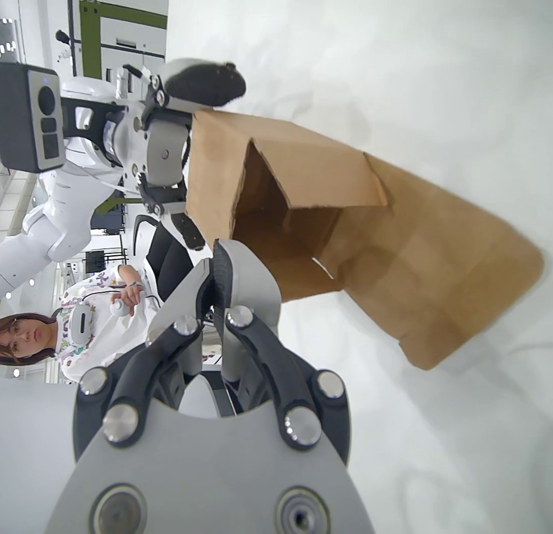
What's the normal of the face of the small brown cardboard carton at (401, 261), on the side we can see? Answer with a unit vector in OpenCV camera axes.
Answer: (-0.80, 0.14, -0.58)
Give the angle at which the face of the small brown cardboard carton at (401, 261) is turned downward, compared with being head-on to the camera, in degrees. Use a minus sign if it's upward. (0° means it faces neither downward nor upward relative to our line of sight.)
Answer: 9
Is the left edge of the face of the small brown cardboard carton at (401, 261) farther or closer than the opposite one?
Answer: farther
